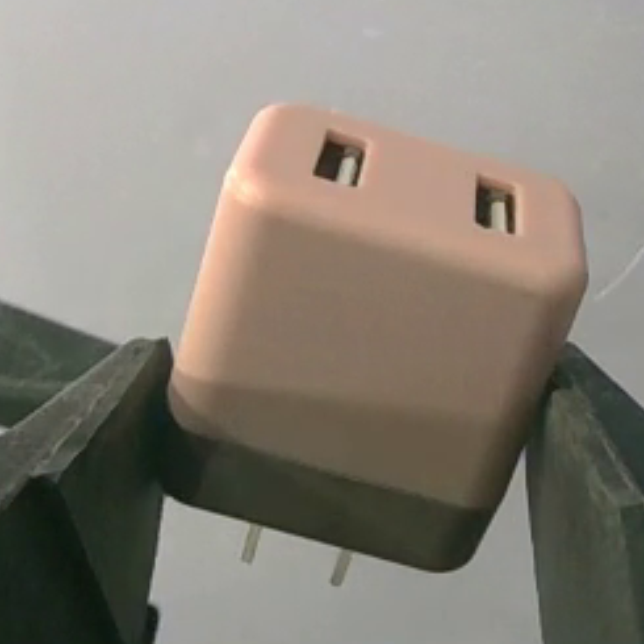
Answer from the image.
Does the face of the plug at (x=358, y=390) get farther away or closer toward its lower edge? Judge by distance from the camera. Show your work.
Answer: Normal (right, down, forward): [-0.10, 0.49, -0.87]
Result: farther away
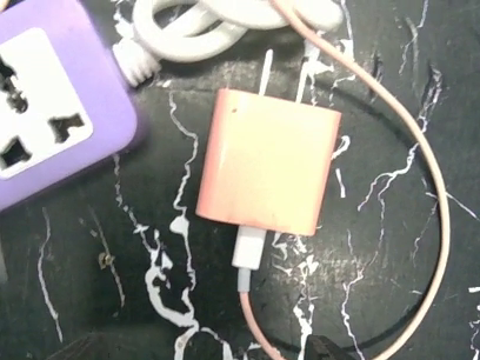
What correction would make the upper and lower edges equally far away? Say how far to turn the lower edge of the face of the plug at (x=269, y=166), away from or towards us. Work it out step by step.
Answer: Normal (right, down, forward): [0.08, 0.06, -0.99]
Result: turn it 2° towards us
